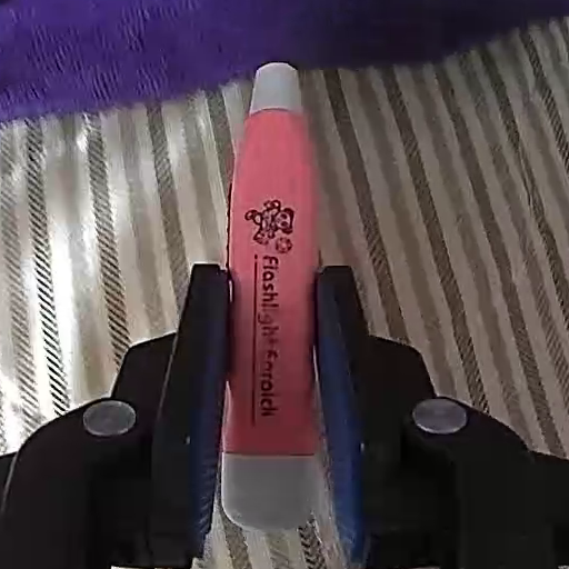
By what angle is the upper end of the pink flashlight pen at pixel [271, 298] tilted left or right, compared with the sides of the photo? 0 deg.
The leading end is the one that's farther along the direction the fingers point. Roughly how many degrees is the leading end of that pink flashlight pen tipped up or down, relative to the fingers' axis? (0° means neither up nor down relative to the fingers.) Up by 51 deg.
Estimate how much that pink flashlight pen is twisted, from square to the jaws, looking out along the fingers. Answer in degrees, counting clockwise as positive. 0
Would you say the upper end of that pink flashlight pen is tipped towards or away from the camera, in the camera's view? Away.
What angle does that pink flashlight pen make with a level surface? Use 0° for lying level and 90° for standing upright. 3 deg.
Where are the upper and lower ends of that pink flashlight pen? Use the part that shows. [272, 63] and [270, 531]
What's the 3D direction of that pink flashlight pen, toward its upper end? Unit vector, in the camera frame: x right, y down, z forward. x=0.00, y=-0.99, z=0.15
